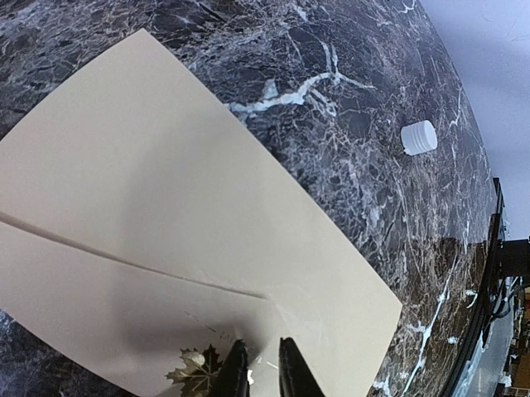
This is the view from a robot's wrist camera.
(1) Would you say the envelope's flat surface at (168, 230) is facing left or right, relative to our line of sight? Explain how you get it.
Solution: Normal (right, down, forward): x=0.57, y=-0.15, z=-0.81
Result: right
